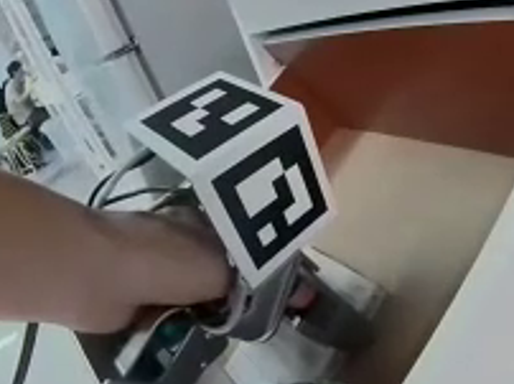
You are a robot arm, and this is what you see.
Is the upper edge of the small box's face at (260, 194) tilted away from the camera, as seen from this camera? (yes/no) No.
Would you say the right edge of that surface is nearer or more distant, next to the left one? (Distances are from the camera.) More distant.
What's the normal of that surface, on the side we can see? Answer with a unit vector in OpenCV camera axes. (0.52, 0.20, -0.83)
